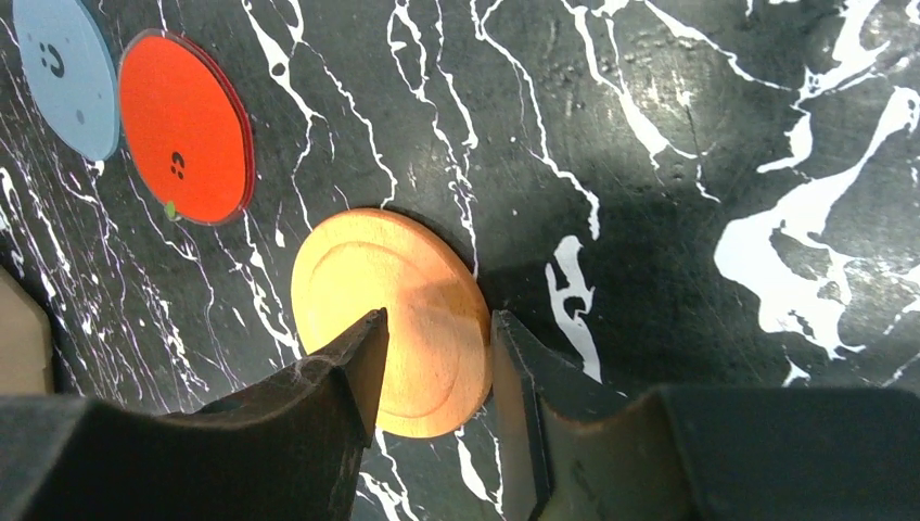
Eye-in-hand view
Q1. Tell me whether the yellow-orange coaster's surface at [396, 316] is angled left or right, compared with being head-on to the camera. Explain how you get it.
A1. Normal (right, down, forward): [-0.48, 0.26, -0.84]
Result: left

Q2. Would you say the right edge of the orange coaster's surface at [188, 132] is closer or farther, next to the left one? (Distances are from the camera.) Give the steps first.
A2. Normal (right, down, forward): [-0.49, 0.30, -0.82]
Result: closer

